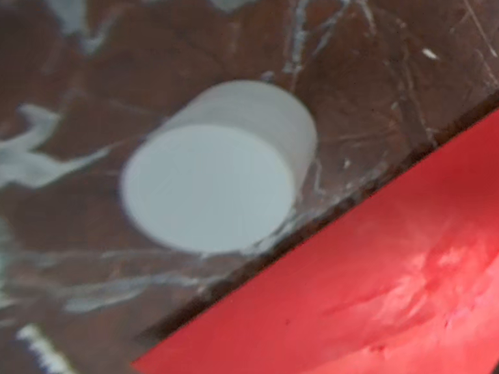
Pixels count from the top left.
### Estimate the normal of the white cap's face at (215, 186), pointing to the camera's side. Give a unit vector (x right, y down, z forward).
x=-0.23, y=0.48, z=-0.85

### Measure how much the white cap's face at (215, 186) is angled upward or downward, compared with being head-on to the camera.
down by 29 degrees

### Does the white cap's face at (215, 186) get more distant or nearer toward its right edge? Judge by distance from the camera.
nearer

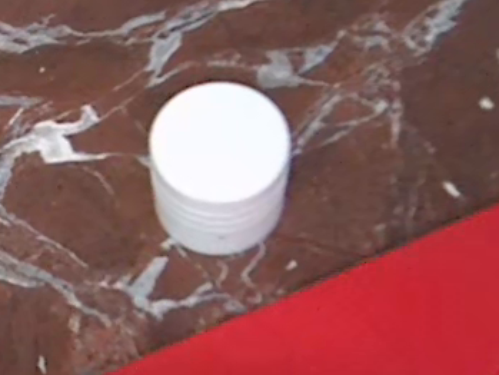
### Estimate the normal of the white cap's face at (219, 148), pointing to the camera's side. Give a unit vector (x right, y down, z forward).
x=0.01, y=-0.41, z=-0.91

